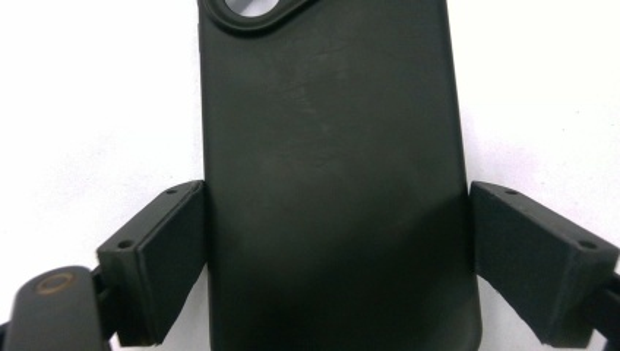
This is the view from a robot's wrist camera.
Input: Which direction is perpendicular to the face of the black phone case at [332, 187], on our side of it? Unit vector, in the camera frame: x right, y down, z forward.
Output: x=-0.03, y=-0.08, z=-1.00
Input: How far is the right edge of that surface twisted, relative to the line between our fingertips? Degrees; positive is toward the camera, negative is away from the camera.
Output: 2
